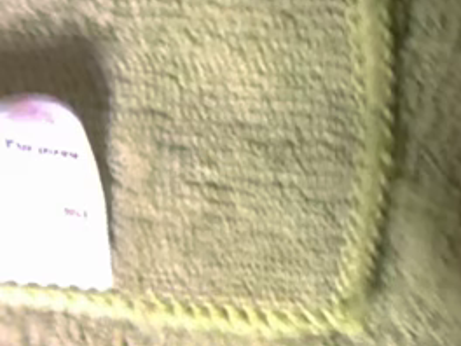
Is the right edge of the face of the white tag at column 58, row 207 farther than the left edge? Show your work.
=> Normal (right, down, forward): (-0.37, 0.42, -0.83)
Result: No.
